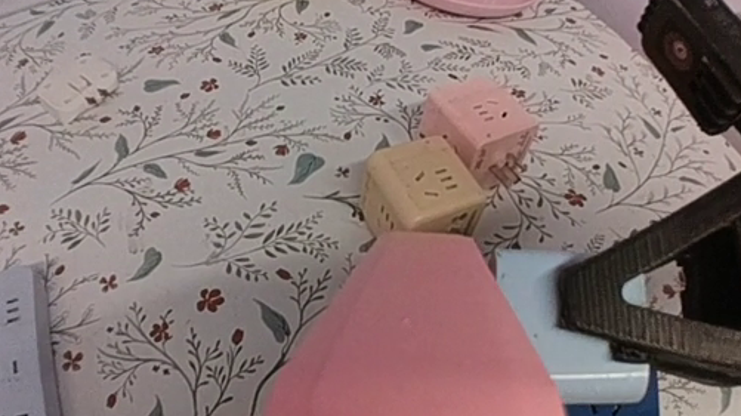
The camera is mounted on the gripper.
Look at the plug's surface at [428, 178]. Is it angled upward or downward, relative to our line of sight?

up

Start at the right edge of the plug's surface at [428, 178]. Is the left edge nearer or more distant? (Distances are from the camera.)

nearer

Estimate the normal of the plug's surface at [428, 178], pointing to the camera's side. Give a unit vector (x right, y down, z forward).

x=0.12, y=-0.59, z=-0.80

